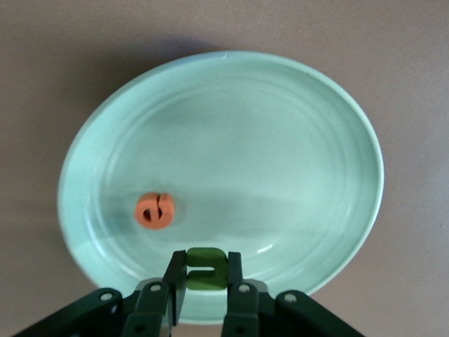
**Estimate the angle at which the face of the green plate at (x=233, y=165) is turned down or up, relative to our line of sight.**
26 degrees down

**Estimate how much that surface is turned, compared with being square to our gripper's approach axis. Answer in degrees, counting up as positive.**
-21

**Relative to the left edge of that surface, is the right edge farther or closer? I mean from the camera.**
farther

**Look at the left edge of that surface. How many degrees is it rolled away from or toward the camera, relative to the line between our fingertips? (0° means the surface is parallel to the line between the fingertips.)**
5 degrees toward

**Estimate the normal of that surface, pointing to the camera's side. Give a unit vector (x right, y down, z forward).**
x=0.10, y=0.45, z=-0.89

